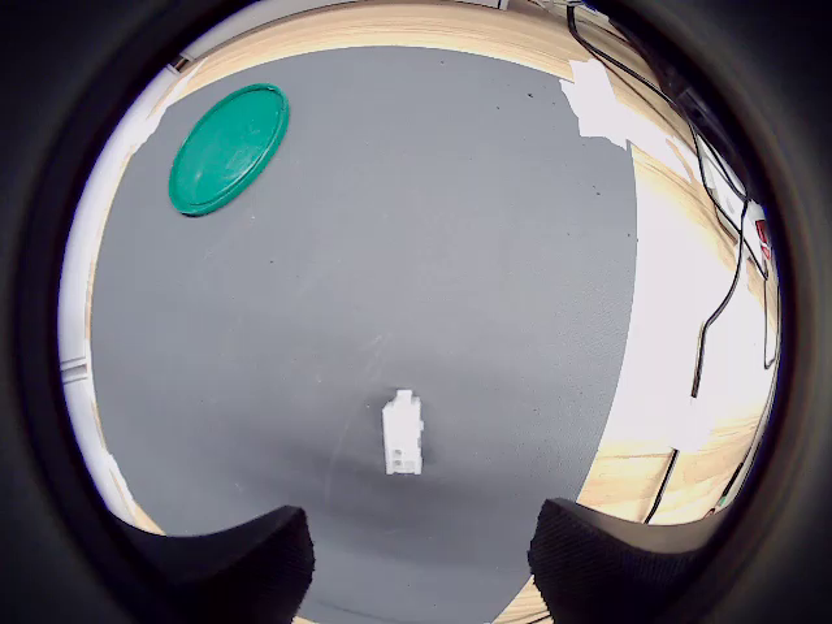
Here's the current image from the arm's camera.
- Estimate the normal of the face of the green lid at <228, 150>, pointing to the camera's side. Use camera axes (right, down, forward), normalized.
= x=-0.06, y=-0.02, z=-1.00
